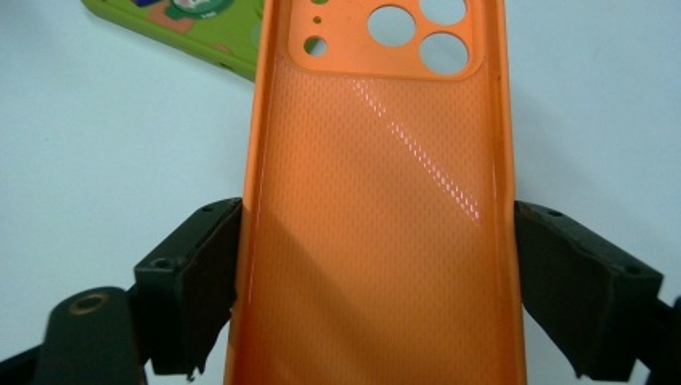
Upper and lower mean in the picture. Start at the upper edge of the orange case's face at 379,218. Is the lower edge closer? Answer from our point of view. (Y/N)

Y

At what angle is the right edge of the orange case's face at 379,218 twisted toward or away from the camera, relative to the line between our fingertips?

1 degree away

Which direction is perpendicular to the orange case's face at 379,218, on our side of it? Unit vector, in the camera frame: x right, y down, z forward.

(0.02, -0.23, -0.97)

